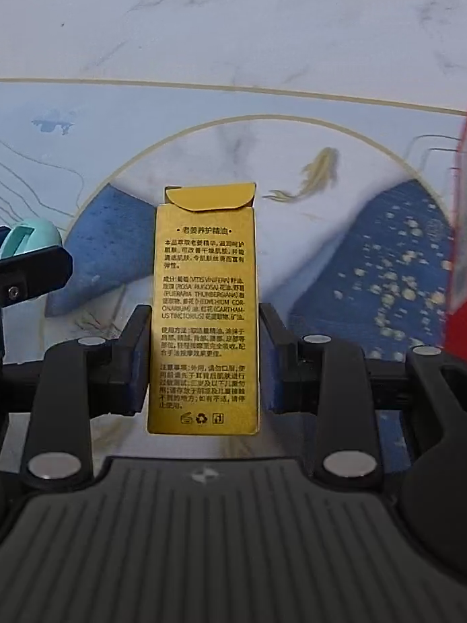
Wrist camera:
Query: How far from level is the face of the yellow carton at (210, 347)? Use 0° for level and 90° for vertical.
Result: 14 degrees
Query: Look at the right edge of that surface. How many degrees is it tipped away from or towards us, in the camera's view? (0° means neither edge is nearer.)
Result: Away from us by 1 degree
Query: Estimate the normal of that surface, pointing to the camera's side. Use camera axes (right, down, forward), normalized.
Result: (0.07, -0.13, -0.99)
